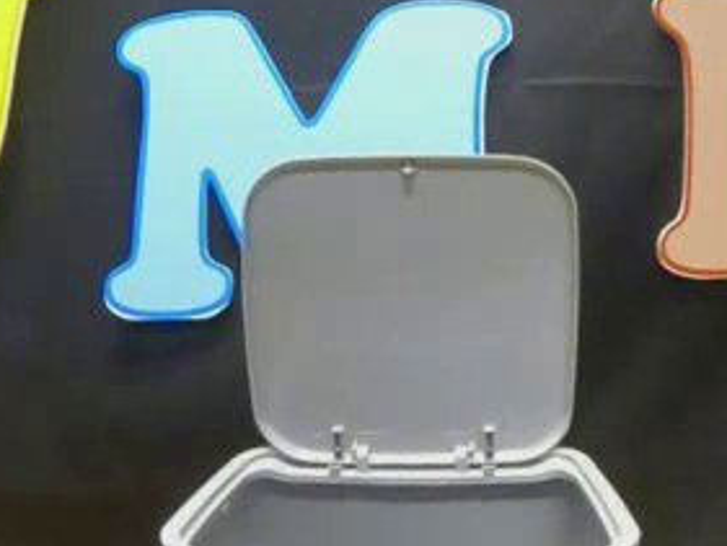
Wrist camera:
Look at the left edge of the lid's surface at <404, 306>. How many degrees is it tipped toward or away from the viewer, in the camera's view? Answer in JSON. {"direction": "away", "degrees": 3}
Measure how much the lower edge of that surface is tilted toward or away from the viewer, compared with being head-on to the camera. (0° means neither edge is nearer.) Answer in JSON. {"direction": "away", "degrees": 11}
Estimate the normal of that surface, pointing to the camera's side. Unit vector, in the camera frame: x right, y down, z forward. x=-0.11, y=0.15, z=-0.98
